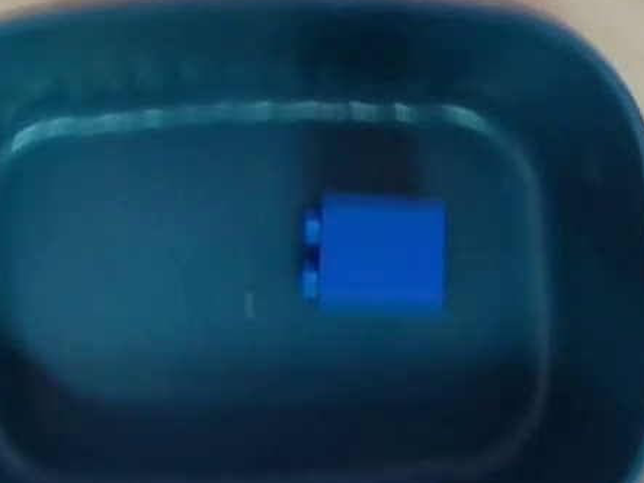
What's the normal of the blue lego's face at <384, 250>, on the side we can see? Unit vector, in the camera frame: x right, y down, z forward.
[0.05, -0.06, -1.00]
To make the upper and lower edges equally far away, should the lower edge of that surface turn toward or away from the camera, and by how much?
turn it away from the camera by 3°
